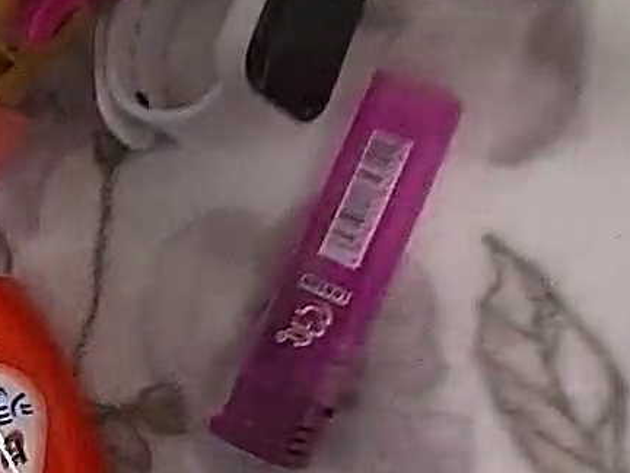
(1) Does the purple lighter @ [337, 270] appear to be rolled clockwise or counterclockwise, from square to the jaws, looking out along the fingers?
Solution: CW.
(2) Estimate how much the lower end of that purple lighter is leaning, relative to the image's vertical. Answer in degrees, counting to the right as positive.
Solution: -23
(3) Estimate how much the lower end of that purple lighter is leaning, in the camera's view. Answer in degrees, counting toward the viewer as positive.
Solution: -2
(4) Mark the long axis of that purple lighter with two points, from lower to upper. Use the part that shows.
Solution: [254, 457] and [417, 79]
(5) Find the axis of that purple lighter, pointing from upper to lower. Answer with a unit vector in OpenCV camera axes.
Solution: (-0.39, 0.92, 0.01)
